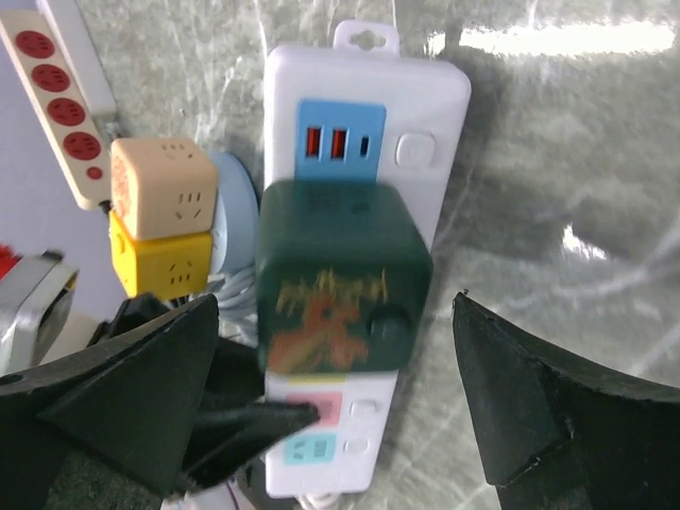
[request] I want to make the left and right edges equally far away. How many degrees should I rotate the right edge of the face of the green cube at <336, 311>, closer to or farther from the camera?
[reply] turn it 6° closer to the camera
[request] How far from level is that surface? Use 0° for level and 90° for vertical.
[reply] 52°
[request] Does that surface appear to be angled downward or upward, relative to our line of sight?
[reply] down
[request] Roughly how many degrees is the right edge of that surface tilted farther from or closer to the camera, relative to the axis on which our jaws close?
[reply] 7° farther
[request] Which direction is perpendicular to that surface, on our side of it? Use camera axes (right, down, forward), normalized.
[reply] (0.09, 0.49, -0.87)
